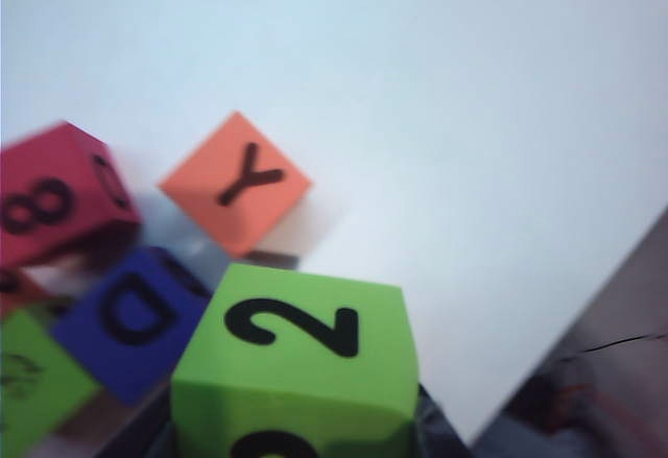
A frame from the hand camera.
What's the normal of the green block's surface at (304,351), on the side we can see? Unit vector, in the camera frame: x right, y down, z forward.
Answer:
x=0.18, y=-0.92, z=-0.35
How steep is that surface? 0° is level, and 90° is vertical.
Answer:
69 deg
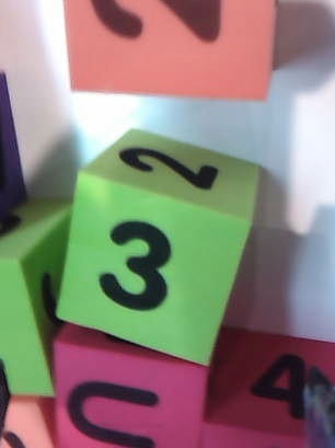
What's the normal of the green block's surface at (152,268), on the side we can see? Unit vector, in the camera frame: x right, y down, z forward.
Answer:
x=-0.22, y=0.42, z=-0.88
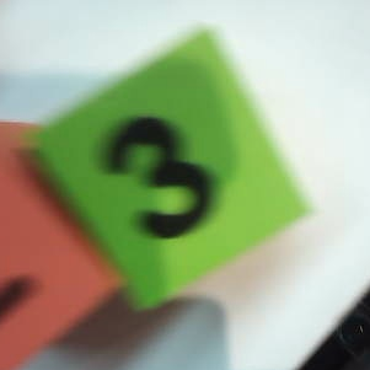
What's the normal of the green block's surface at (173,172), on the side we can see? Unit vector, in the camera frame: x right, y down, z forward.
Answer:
x=-0.03, y=0.06, z=-1.00
